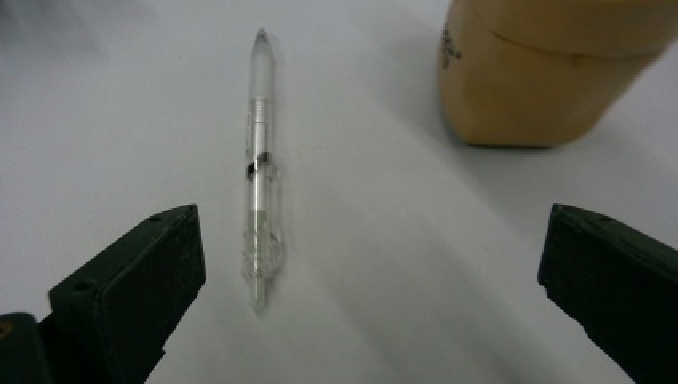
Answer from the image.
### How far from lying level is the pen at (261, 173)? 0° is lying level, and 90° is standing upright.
0°

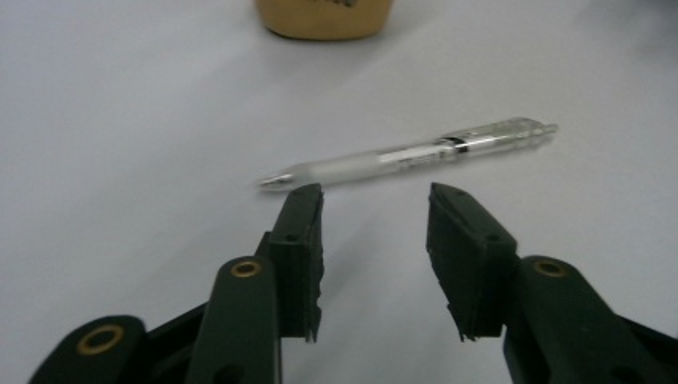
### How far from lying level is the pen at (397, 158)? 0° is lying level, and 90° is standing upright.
2°

